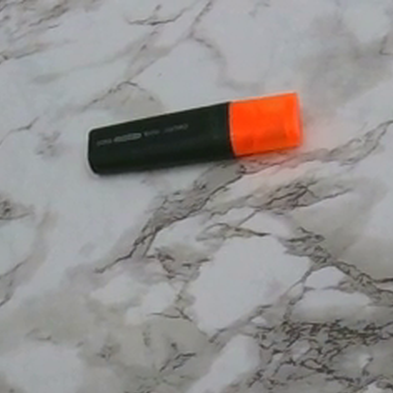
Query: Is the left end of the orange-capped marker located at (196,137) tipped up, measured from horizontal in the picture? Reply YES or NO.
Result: NO
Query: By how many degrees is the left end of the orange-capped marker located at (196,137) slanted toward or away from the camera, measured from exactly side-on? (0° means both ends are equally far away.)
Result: 15° away from the camera
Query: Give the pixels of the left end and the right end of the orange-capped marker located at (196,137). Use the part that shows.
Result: (87,158) and (302,118)
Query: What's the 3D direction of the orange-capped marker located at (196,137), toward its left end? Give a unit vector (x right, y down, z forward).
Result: (-0.95, 0.17, 0.27)
